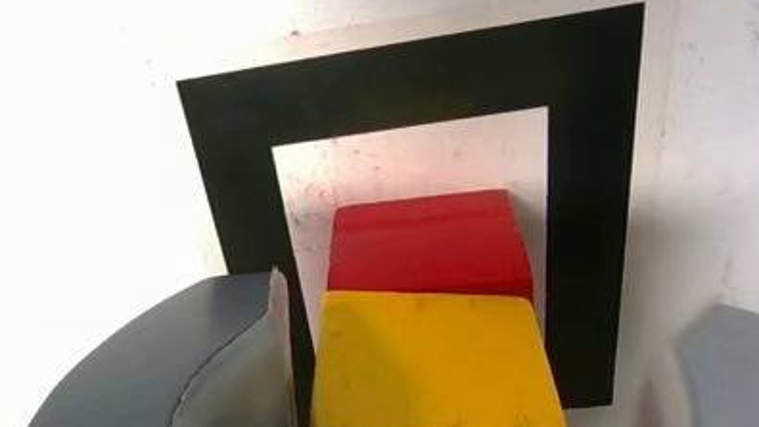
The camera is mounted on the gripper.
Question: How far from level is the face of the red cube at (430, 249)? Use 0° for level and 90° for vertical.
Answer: 89 deg

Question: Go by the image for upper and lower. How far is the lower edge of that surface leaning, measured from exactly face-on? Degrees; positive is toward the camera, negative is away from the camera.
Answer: 61

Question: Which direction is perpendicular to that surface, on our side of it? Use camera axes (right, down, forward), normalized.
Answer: x=-0.09, y=-0.89, z=-0.44

